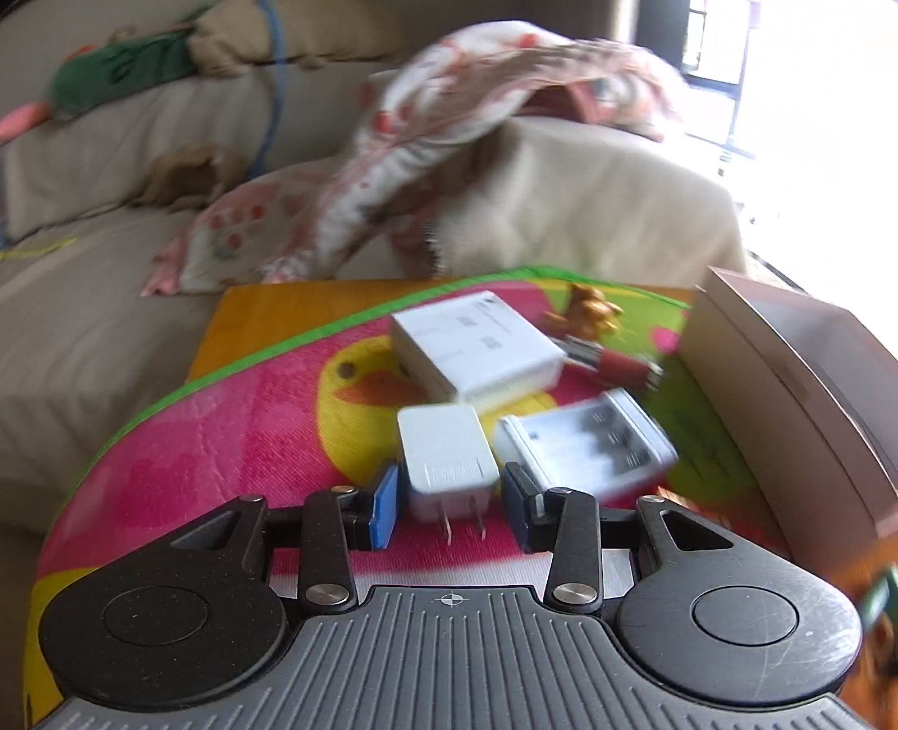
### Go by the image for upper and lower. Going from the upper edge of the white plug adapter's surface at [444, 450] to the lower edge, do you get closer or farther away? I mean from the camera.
Closer

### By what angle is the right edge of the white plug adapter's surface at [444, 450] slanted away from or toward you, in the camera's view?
1° toward

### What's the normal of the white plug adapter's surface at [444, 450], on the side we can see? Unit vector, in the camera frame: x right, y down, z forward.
[-0.01, -0.80, -0.59]

